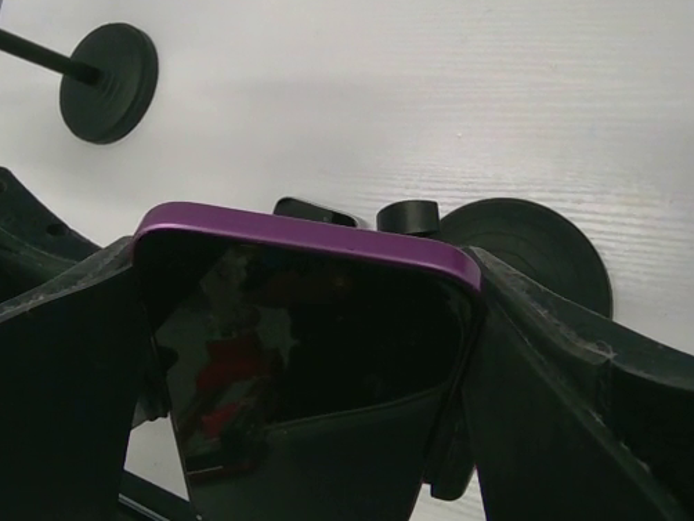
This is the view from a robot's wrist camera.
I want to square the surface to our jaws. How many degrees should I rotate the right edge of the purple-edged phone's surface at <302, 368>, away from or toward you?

turn it 5° away from me

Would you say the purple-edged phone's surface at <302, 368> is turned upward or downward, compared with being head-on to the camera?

down

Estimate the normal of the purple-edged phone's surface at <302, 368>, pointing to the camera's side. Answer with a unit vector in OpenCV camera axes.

[-0.04, 0.64, -0.77]

